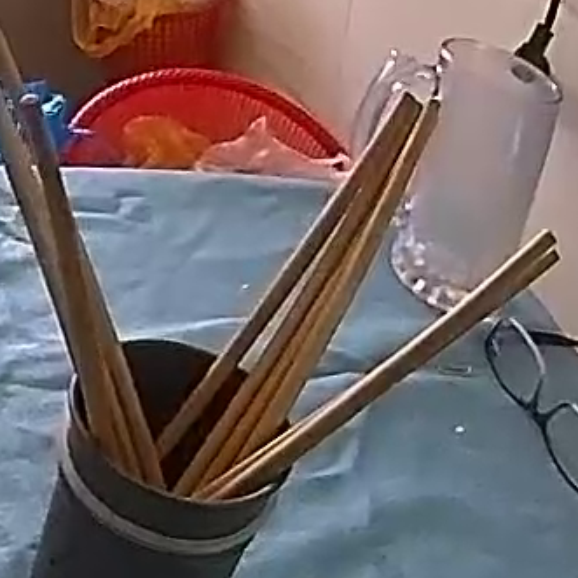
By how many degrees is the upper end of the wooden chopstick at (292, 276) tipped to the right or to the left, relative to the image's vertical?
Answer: 36° to the right.
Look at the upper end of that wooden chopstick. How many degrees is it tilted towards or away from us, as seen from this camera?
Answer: 4° towards us.
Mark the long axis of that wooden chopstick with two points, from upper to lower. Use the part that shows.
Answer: (414, 97) and (159, 451)
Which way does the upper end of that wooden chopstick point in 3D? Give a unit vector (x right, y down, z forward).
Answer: [0.62, -0.78, -0.08]
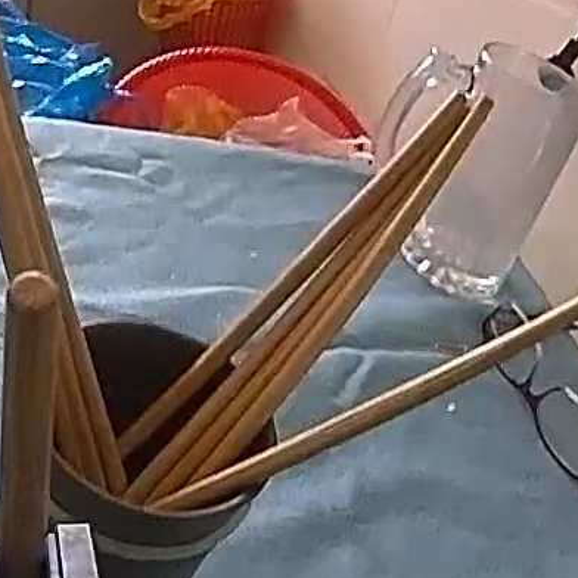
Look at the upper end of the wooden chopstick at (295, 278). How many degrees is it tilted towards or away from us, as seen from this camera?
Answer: 3° towards us.
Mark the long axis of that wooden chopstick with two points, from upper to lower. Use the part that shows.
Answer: (464, 101) and (119, 450)
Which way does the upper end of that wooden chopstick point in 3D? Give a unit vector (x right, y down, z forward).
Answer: [0.71, -0.70, -0.07]
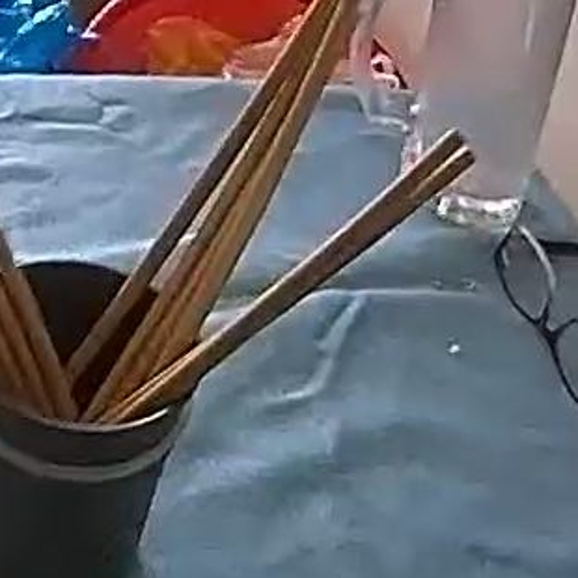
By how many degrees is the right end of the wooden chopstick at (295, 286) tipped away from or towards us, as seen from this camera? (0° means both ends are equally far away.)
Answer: 23° towards us.
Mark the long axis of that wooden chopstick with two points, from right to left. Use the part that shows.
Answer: (465, 143) and (117, 424)
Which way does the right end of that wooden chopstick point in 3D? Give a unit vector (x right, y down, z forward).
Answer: [0.73, -0.56, -0.38]
